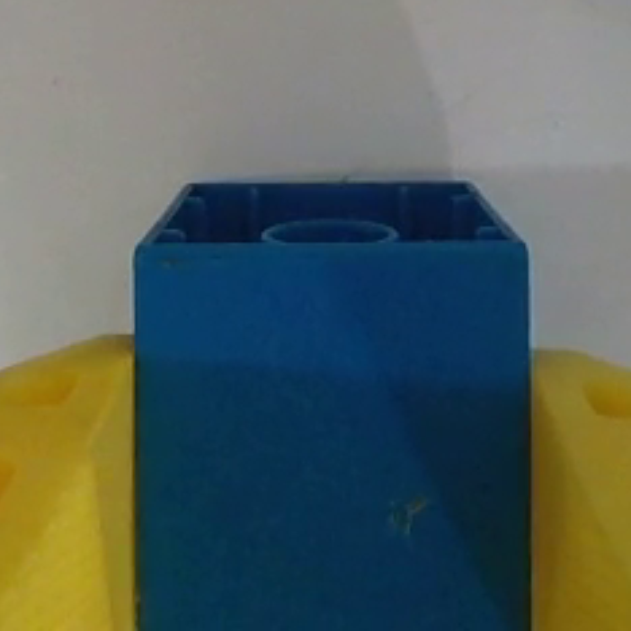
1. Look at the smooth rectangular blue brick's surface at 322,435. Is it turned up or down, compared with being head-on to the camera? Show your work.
Normal (right, down, forward): [-0.01, 0.22, -0.98]
Result: down
